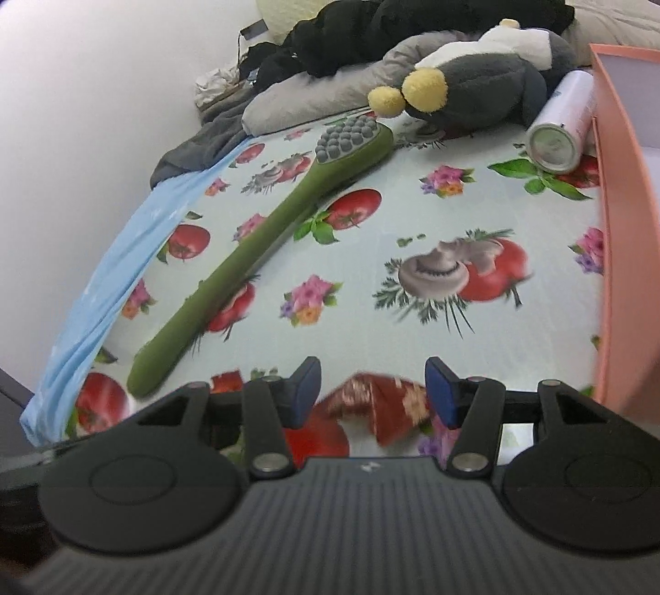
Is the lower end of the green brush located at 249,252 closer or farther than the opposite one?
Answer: closer
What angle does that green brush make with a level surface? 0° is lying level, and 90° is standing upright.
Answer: 1 deg
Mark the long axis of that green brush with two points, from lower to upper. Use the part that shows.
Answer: 134,397 and 383,122
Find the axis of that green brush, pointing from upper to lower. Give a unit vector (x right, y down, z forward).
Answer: [-0.61, 0.75, -0.25]
